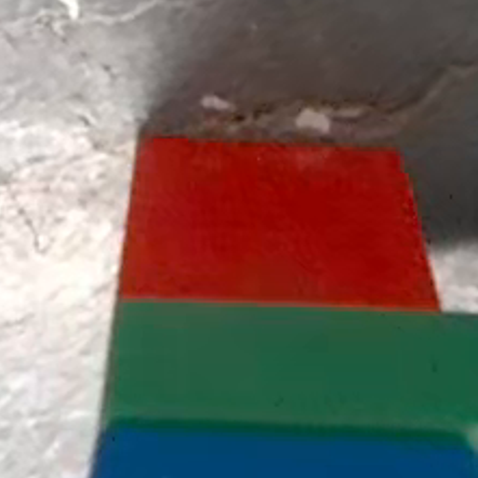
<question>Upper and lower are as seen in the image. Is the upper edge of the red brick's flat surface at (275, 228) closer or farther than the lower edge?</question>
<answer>farther</answer>
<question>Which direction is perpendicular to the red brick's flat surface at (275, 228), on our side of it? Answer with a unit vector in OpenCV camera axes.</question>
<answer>x=0.04, y=-0.89, z=-0.46</answer>
